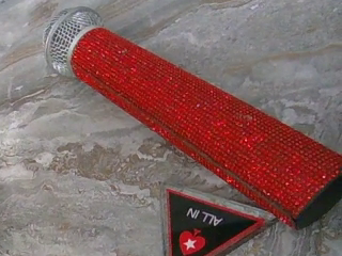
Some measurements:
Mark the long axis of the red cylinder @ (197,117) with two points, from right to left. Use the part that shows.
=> (333,205) and (77,40)
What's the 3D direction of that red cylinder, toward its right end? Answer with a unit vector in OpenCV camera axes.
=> (0.68, 0.52, -0.51)
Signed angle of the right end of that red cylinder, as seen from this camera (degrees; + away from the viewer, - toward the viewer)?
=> -32
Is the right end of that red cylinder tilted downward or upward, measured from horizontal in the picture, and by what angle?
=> 33° down
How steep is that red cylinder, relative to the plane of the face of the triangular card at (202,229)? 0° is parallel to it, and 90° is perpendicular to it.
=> 2°
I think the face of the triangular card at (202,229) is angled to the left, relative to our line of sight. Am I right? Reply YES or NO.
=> YES
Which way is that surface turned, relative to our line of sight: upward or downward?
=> Up
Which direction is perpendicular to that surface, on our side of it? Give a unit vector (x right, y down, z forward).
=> (-0.33, -0.45, -0.83)
